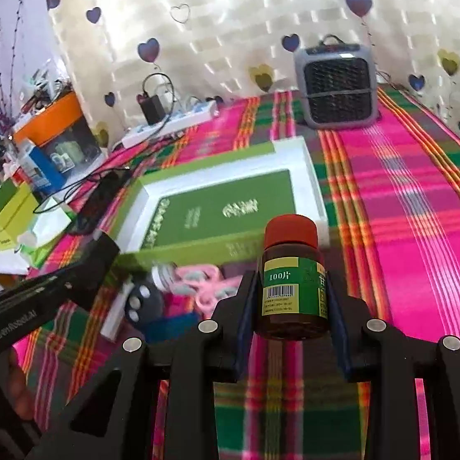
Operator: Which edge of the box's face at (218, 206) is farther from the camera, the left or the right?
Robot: left
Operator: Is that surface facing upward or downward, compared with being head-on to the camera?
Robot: up
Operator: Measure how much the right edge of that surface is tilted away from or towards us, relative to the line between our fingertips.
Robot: towards by 10 deg
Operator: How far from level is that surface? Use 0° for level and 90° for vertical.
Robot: 1 deg
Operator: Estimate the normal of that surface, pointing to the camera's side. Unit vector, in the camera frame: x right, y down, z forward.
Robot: x=-0.33, y=-0.65, z=-0.68
